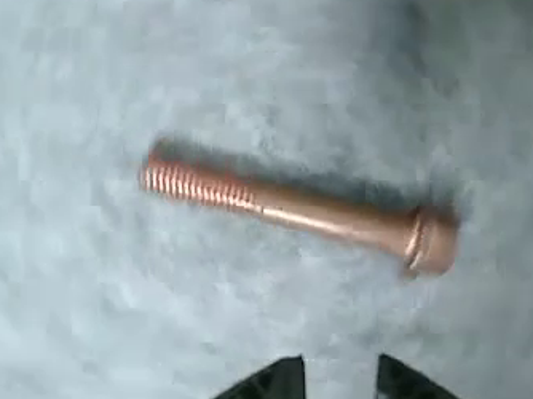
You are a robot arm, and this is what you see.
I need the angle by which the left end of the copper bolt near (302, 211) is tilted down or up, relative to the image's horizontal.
14° up
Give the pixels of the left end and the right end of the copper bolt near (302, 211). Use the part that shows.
(141, 170) and (456, 249)
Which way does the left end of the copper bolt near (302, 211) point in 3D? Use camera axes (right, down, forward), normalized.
(-0.97, -0.24, 0.02)
